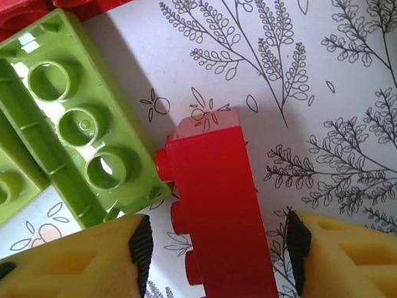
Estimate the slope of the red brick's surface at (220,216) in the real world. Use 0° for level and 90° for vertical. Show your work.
Normal (right, down, forward): [-0.09, 0.31, -0.95]
Up: [-0.05, 0.27, -0.96]
Result: 3 deg
